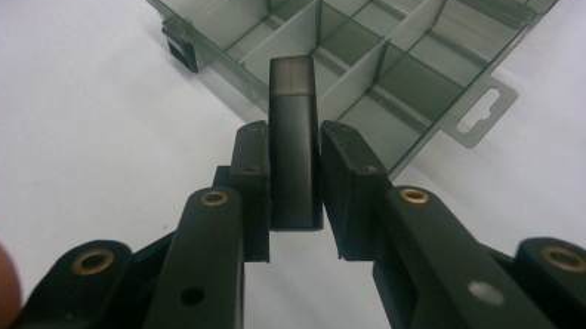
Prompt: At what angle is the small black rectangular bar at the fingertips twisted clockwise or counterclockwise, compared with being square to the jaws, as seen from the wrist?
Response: Counterclockwise by 1 degree.

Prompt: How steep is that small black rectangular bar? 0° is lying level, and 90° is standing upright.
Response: 6 degrees.

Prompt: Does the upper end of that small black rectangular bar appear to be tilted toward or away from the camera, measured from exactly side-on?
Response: Away.

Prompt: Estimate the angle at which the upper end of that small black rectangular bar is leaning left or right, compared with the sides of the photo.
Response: Left by 2 degrees.

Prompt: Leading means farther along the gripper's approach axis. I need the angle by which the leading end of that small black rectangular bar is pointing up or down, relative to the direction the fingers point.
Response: Up by 55 degrees.

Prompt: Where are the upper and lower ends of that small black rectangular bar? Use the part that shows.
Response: x=291, y=57 and x=297, y=229

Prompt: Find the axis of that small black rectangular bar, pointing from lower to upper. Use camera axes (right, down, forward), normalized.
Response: x=-0.04, y=-0.96, z=0.26

